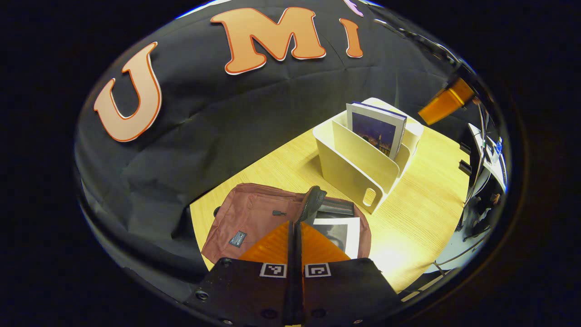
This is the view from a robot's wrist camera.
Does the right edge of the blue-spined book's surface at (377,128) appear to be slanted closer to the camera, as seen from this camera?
yep
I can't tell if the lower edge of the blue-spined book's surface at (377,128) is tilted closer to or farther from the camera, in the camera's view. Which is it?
farther
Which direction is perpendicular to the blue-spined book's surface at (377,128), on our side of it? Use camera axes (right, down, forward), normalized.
[-0.78, 0.53, -0.31]
